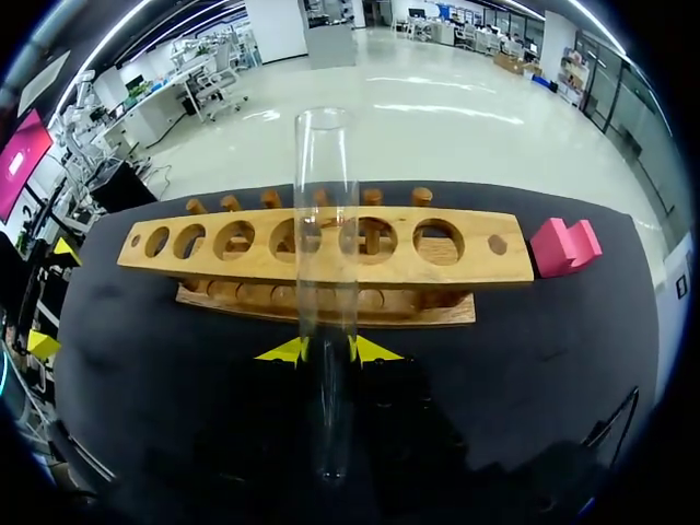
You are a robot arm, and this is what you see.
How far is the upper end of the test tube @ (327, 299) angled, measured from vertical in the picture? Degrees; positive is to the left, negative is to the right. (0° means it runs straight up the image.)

1

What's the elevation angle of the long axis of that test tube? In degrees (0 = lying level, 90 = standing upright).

29°

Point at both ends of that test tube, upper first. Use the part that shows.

(325, 107) and (333, 486)

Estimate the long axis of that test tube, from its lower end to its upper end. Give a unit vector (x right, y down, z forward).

x=-0.01, y=-1.00, z=-0.03

